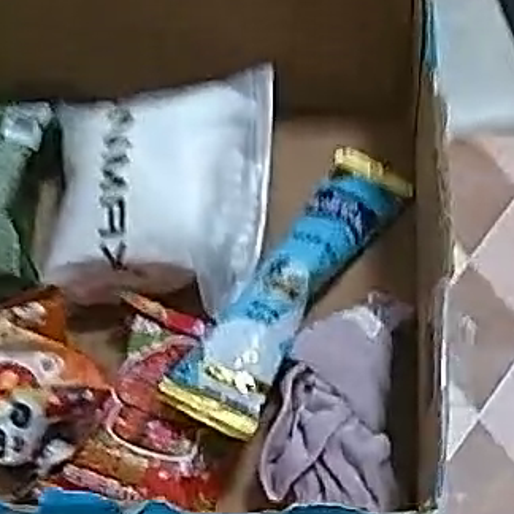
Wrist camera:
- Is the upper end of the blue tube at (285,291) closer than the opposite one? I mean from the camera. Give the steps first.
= Ends: upper (381,163); lower (191,419)
Axis, lower to upper (right, down, forward): [0.51, -0.64, 0.57]
Result: no
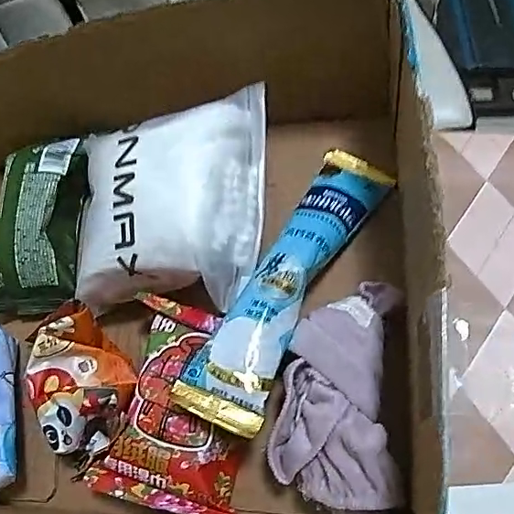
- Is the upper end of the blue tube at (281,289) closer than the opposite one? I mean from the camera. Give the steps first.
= Ends: upper (362,159); lower (204,422)
Axis, lower to upper (right, down, forward): [0.48, -0.74, 0.47]
Result: no
